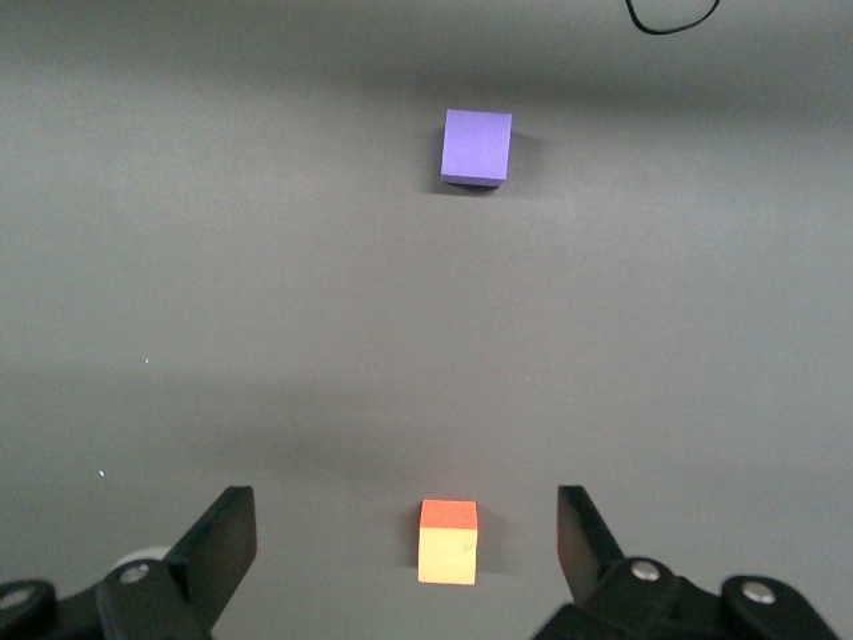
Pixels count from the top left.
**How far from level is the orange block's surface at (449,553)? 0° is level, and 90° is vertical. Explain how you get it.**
Normal (right, down, forward): (-0.03, 0.15, -0.99)
Up: (-0.05, 0.13, -0.99)
Result: 2°.

